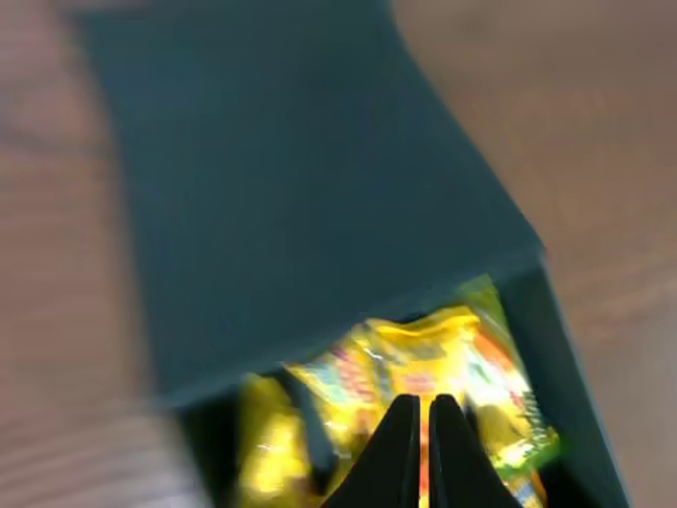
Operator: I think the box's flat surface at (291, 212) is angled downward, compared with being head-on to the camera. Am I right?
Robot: No.
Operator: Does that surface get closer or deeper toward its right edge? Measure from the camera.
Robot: Closer.
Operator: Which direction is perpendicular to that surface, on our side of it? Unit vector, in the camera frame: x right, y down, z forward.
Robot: (-0.08, -0.50, -0.86)
